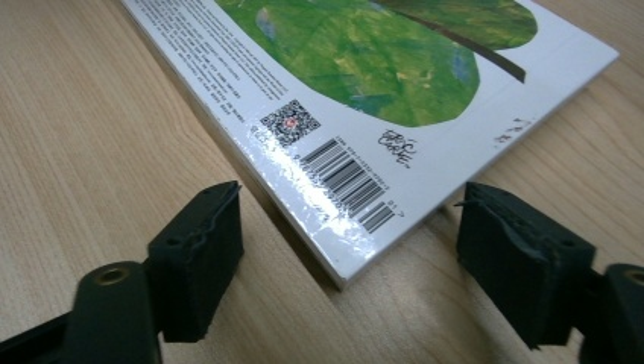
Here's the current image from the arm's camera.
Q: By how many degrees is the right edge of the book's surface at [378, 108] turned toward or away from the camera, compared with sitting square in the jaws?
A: toward by 2°
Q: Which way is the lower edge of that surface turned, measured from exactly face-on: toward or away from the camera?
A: toward
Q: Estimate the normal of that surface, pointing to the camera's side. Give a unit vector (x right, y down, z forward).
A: x=-0.02, y=-0.41, z=-0.91
